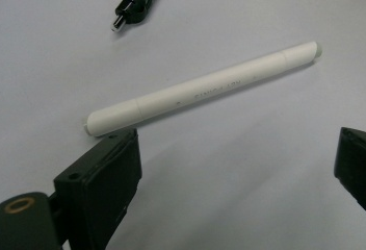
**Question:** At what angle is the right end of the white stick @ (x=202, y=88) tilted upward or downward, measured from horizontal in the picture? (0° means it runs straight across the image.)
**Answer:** 18 deg upward

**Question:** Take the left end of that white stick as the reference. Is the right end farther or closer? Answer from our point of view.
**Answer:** farther

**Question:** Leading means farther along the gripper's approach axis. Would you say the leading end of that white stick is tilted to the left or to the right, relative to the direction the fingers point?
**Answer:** to the right

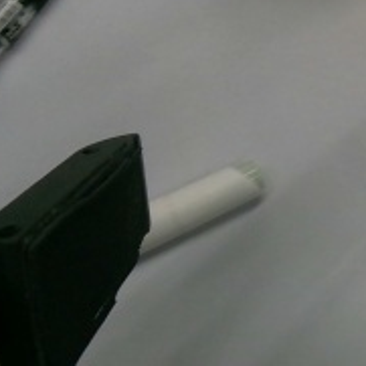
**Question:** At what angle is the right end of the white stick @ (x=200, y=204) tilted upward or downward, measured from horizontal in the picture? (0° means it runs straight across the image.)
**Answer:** 27 deg upward

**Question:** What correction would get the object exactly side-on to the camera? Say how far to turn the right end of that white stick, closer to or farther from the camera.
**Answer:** turn it 3 deg closer to the camera

